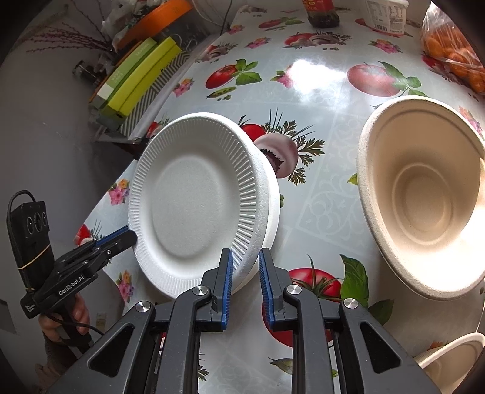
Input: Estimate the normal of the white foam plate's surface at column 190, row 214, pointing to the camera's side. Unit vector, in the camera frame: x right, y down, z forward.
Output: [-0.45, -0.15, -0.88]
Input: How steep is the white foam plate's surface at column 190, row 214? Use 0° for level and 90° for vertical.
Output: 11 deg
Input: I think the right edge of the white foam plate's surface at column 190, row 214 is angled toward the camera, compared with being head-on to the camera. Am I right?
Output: yep
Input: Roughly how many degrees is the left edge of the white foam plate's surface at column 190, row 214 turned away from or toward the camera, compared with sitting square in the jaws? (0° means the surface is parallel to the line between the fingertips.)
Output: 27 deg away from the camera
